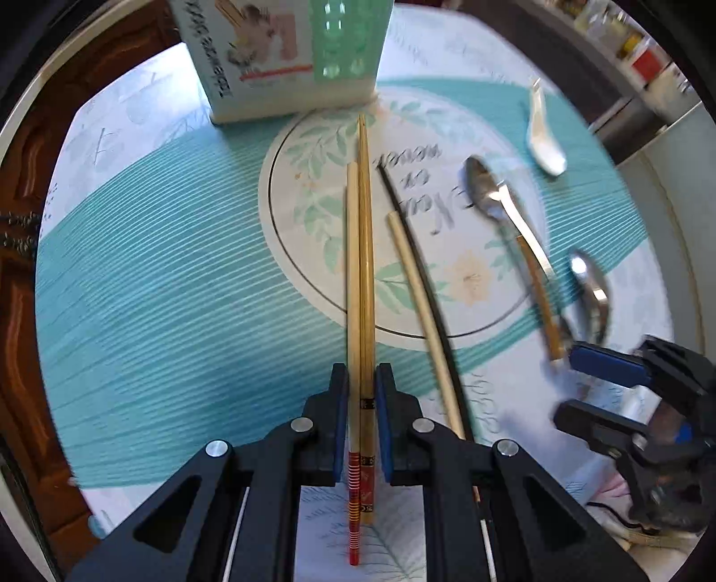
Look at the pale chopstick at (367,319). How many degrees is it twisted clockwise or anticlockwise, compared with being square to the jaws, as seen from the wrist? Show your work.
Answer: Ends: upper (362,113); lower (367,524)
Axis, lower to upper (right, down, forward): x=-0.01, y=-0.97, z=0.24
Fingers: x=-0.02, y=-0.22, z=0.98
Result: 1° anticlockwise
